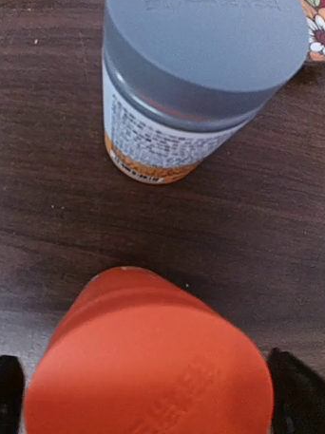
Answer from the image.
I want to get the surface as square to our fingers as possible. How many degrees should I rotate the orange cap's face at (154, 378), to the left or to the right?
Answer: Turn it left by 10 degrees.
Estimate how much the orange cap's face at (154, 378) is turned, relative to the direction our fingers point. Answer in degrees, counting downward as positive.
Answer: -33
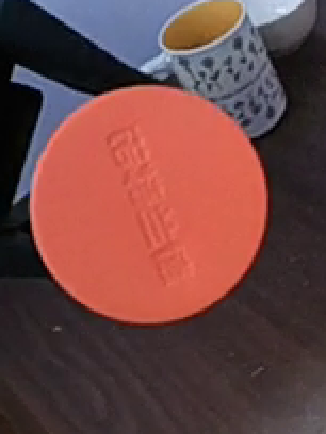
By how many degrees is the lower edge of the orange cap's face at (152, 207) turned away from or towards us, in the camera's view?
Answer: Away by 6 degrees.
